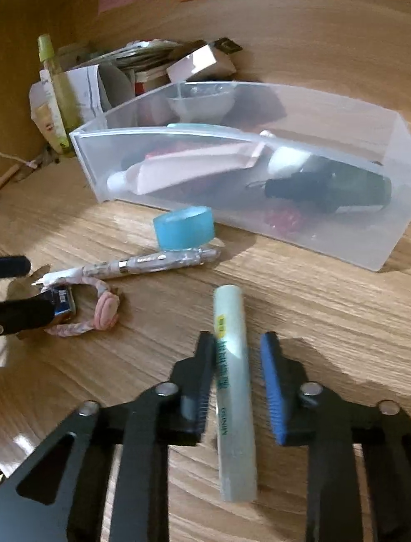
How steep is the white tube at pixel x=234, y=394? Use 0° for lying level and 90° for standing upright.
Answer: 0°
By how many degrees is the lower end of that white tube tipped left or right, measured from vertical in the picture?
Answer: 3° right
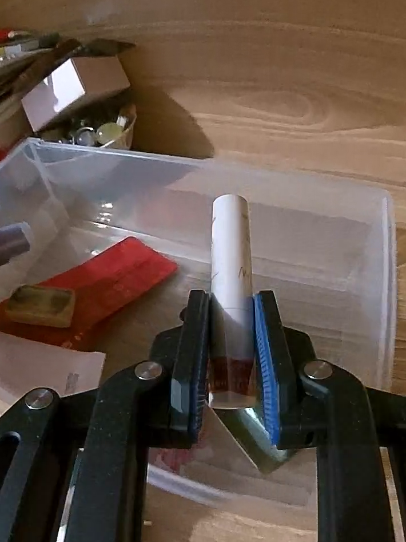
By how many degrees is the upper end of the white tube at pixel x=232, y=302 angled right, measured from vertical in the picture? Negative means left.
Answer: 1
